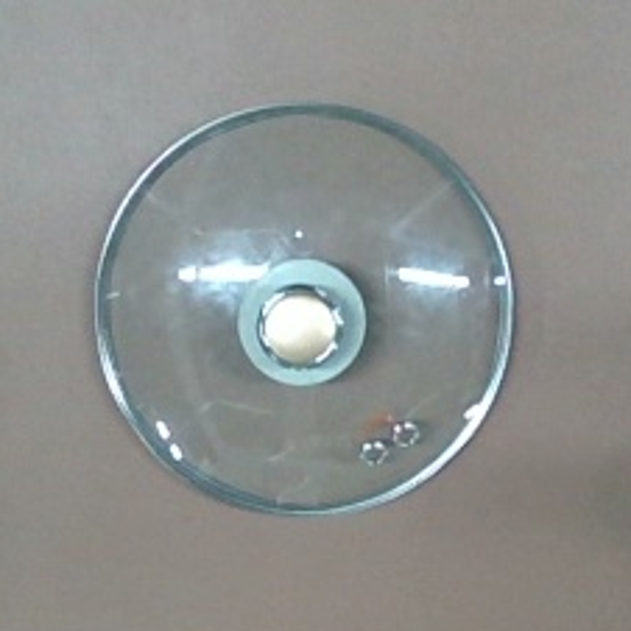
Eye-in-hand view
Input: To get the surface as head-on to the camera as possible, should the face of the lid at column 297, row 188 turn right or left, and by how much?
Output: Turn it 3 deg right.
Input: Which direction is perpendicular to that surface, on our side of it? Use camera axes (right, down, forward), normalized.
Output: x=-0.03, y=0.11, z=-0.99
